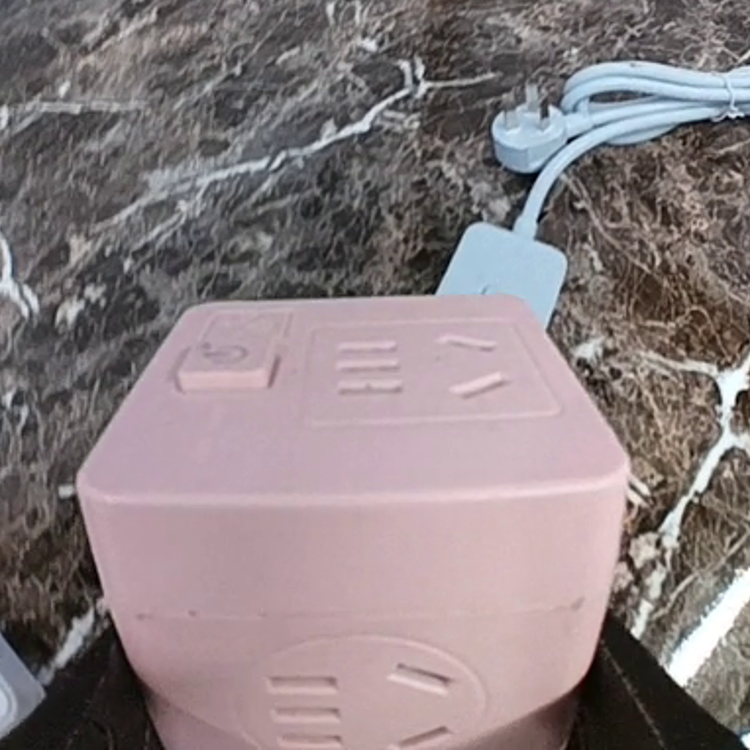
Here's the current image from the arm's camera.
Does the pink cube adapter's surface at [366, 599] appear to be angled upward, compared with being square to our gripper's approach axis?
Yes.
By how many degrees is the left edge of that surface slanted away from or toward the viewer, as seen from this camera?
1° away from the viewer.
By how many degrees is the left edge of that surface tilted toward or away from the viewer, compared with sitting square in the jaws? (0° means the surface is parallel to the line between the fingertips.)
1° away from the viewer.
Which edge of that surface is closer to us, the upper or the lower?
The upper edge.
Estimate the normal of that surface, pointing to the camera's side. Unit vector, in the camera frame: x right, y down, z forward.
[0.00, 0.37, -0.93]
